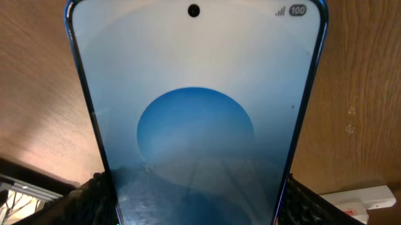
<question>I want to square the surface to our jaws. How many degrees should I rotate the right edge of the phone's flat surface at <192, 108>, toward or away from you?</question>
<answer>turn it 1 deg away from me</answer>
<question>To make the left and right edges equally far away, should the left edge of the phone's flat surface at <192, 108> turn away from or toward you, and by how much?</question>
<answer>turn it 4 deg toward me</answer>
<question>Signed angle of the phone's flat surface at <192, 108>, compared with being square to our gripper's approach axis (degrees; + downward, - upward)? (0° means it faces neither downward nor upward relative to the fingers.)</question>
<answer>0</answer>
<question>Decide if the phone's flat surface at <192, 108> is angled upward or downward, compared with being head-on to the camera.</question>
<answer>down</answer>
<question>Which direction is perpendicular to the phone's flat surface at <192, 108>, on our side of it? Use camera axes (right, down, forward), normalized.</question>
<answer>[-0.02, 0.44, -0.90]</answer>
